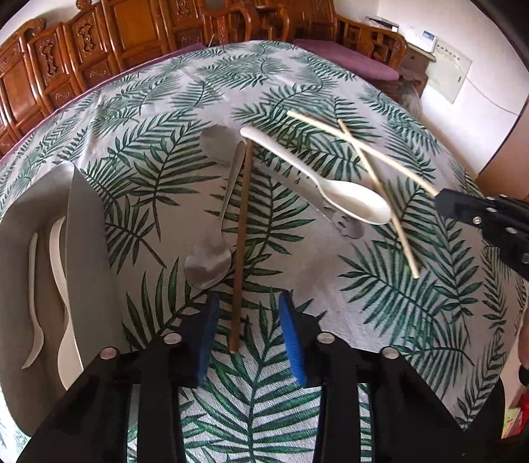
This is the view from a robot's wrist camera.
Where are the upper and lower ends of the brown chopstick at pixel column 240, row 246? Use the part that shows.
column 250, row 139 and column 233, row 353
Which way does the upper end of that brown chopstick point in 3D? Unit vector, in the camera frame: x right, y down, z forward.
x=0.03, y=-0.89, z=0.45
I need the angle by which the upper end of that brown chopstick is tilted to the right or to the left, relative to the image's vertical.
To the right by 5°.
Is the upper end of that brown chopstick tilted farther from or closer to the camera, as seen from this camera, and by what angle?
Farther from the camera by 30°.
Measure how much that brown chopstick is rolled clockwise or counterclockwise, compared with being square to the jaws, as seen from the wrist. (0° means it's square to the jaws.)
Clockwise by 4°.
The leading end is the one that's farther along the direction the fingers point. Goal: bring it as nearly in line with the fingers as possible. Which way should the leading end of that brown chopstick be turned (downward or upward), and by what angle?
Turn it downward by 51°.
